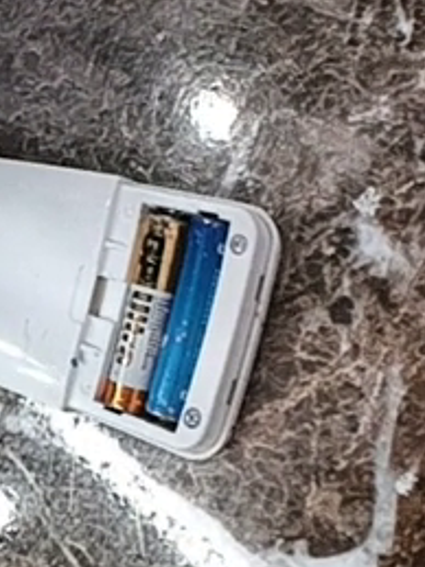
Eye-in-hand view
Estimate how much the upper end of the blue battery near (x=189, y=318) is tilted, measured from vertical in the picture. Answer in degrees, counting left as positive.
-15
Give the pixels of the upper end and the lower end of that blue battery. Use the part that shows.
(x=213, y=216) and (x=160, y=419)
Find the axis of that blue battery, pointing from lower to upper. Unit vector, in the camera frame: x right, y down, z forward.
(0.26, -0.96, 0.03)
